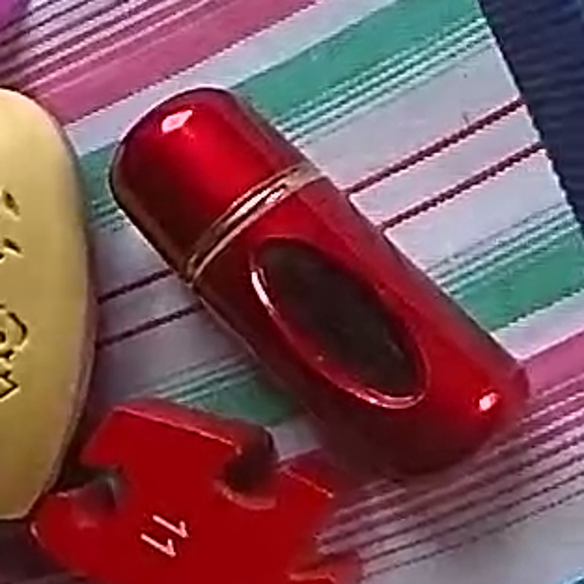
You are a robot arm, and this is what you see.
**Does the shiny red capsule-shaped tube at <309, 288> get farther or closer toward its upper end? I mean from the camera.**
farther

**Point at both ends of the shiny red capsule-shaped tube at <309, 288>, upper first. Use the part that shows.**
<150, 112> and <475, 454>

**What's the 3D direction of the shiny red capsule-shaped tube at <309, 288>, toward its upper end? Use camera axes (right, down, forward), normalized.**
[-0.64, -0.75, 0.16]

